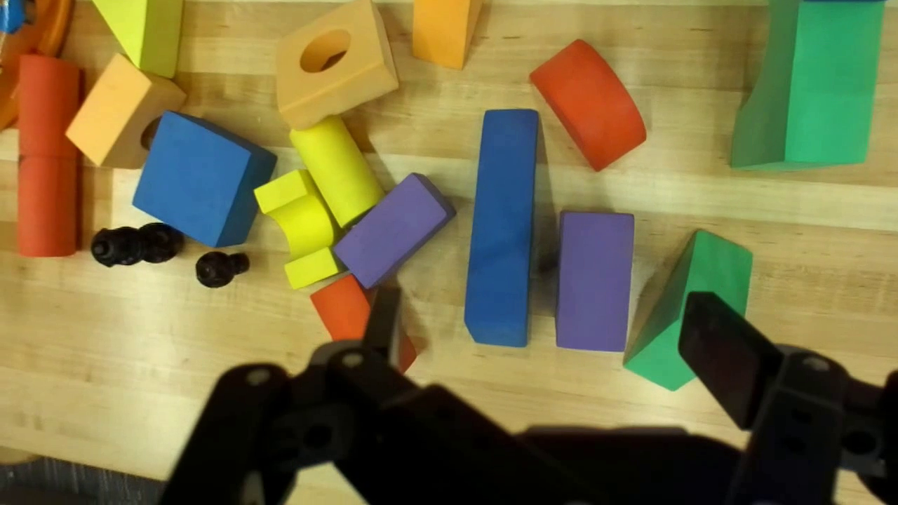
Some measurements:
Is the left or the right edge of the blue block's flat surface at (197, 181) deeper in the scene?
Left.
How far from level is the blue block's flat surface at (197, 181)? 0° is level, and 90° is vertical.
1°.
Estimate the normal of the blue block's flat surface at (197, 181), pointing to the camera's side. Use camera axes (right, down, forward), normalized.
x=-0.20, y=0.09, z=-0.98
